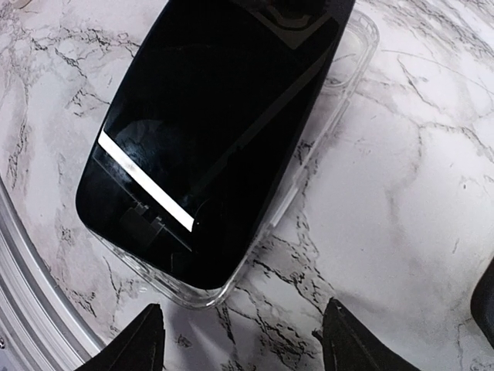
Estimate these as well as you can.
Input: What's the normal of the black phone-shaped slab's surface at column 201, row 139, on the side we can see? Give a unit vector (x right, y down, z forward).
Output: (-0.03, 0.03, -1.00)
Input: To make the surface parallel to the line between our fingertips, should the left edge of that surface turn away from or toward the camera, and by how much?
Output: Turn it 3° toward the camera.
